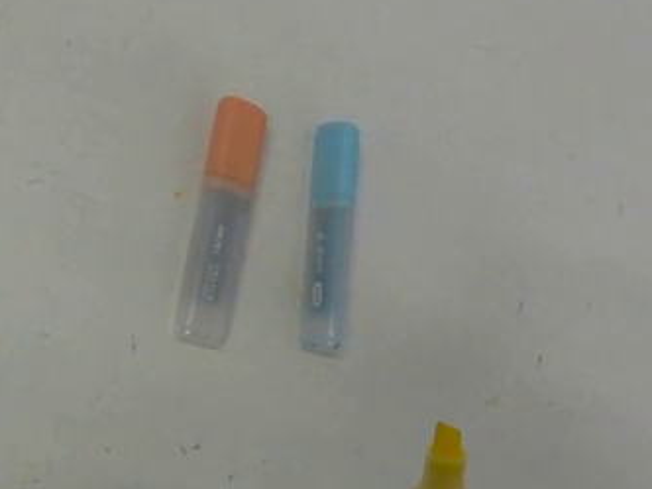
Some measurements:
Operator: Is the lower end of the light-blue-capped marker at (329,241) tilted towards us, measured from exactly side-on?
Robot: yep
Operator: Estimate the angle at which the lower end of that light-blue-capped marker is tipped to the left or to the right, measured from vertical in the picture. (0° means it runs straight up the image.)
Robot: 4° to the left
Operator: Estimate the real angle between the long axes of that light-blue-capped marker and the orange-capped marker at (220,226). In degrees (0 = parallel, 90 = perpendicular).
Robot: 6°
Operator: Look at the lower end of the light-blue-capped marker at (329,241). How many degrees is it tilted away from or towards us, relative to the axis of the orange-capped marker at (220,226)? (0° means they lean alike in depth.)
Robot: 1° towards us
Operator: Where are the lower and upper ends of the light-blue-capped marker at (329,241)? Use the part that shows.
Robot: (322,354) and (338,121)
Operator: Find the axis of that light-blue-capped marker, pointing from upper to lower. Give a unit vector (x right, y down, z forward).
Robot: x=-0.09, y=0.97, z=-0.24
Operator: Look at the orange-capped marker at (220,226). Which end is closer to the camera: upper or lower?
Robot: the lower end
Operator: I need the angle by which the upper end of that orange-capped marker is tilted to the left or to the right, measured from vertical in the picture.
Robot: 11° to the right
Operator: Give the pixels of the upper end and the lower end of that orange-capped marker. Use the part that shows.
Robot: (244,99) and (198,346)
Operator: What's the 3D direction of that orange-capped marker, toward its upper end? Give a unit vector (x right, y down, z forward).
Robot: x=0.20, y=-0.96, z=0.22
